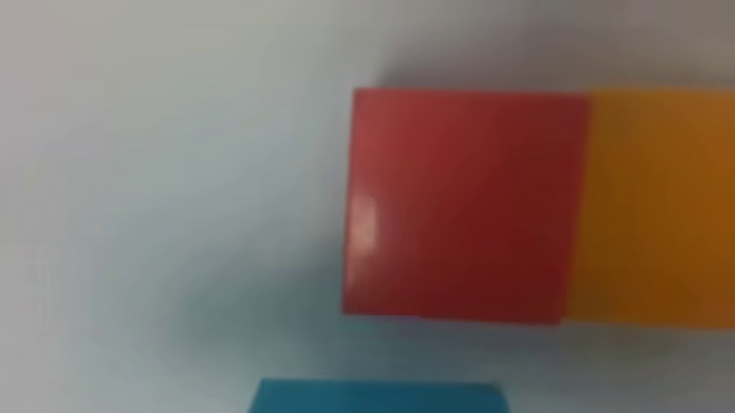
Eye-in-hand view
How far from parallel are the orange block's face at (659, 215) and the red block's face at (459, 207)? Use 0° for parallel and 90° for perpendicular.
2°.
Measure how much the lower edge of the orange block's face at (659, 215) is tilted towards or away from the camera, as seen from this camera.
Away by 6°.
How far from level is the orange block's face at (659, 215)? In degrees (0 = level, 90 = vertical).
3°.
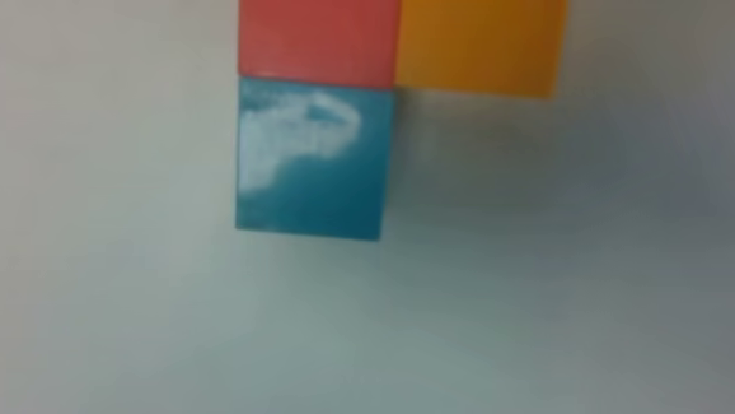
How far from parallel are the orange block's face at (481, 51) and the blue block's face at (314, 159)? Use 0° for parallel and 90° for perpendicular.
1°.
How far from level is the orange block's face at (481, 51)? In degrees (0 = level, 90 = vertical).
0°.
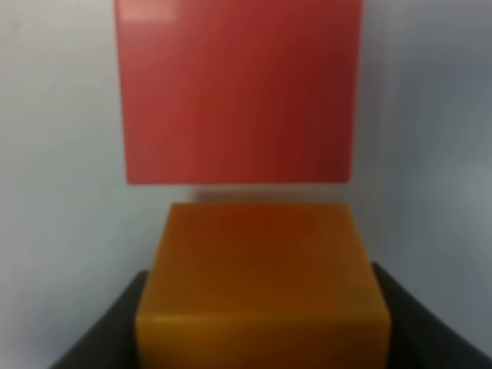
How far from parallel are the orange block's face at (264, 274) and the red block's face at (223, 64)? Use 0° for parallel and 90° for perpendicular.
79°.
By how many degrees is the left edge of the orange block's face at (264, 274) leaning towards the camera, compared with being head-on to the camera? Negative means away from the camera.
3
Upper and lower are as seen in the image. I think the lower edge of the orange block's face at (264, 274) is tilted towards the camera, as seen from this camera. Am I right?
Yes.
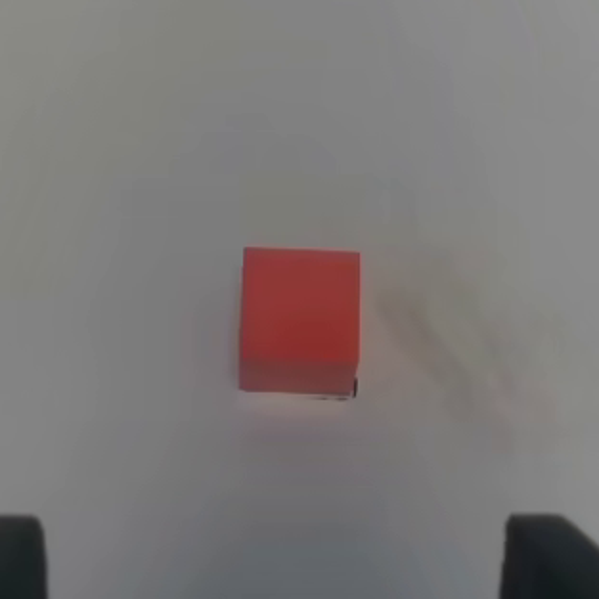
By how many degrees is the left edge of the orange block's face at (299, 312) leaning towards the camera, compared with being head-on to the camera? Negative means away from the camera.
1
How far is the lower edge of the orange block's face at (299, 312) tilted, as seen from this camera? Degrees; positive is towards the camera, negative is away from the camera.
20
